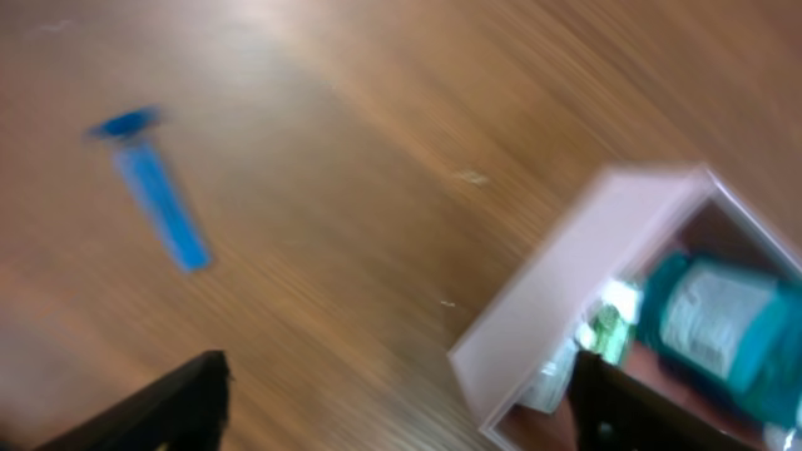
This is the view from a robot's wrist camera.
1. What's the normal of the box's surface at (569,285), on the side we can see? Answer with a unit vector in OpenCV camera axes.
[-0.74, -0.66, -0.15]
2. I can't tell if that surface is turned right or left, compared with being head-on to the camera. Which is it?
Left.
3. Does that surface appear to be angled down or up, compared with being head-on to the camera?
Up.
